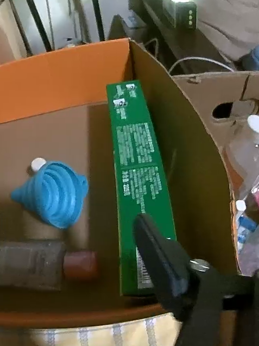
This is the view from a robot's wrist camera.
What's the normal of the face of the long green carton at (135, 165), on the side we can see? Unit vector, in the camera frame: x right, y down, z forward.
x=-0.08, y=-0.56, z=-0.82
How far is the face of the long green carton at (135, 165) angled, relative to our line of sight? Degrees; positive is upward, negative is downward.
36
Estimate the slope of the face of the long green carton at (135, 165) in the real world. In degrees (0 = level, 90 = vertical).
4°
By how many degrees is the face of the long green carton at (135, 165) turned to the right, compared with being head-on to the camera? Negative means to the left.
-5
